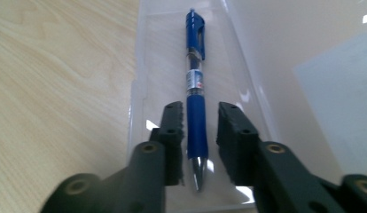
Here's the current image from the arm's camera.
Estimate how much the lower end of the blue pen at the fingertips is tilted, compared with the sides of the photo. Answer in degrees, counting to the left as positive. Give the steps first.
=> Ends: lower [197, 191]; upper [194, 9]
Result: -1
